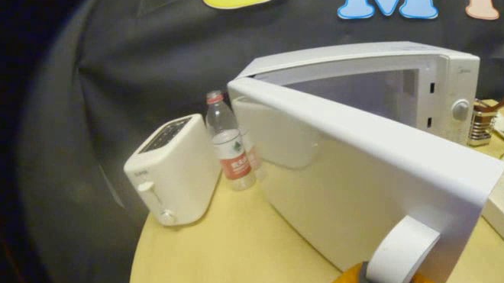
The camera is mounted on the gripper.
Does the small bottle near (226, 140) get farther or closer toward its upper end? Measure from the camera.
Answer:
Closer
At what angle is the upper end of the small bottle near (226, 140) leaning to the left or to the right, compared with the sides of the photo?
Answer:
Left by 19 deg
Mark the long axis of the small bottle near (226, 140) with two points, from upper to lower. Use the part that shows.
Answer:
(212, 91) and (246, 188)
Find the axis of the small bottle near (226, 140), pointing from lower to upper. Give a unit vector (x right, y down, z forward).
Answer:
x=-0.29, y=-0.93, z=-0.21
